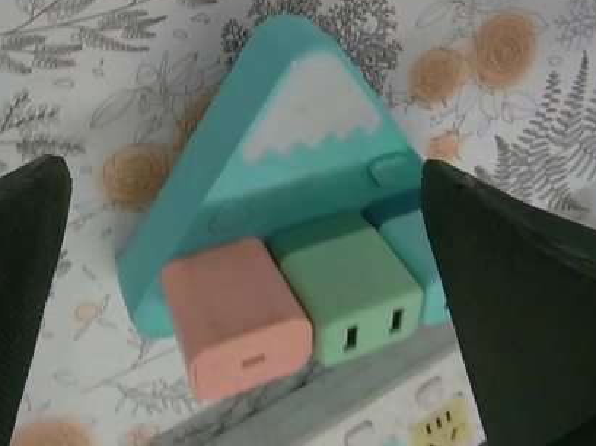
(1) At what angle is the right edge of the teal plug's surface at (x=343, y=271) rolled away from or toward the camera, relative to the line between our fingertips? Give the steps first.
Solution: Normal (right, down, forward): [0.03, -0.69, -0.72]
Line between the fingertips: [1.00, -0.01, 0.08]
Result: toward the camera by 1 deg
